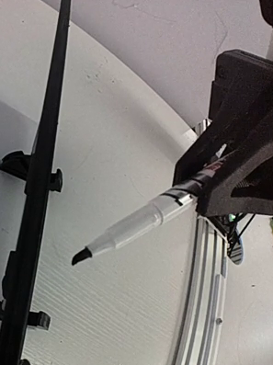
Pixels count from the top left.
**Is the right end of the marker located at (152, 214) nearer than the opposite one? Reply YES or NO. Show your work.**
Ends: right (229, 160); left (72, 264)
Axis, left to right (right, down, forward): [0.76, -0.45, 0.46]
Result: NO

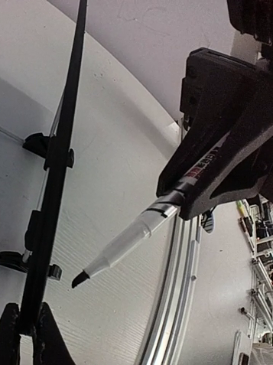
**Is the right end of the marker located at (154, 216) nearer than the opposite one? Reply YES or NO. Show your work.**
Ends: right (227, 134); left (72, 287)
Axis, left to right (right, down, forward): [0.68, -0.60, 0.41]
Result: NO

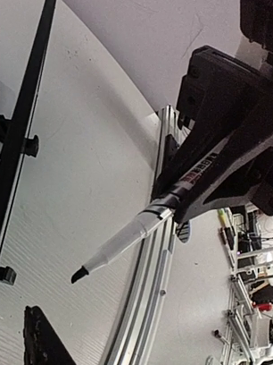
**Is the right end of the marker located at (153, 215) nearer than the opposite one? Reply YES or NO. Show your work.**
Ends: right (227, 139); left (71, 281)
Axis, left to right (right, down, forward): [0.68, -0.54, 0.50]
Result: NO

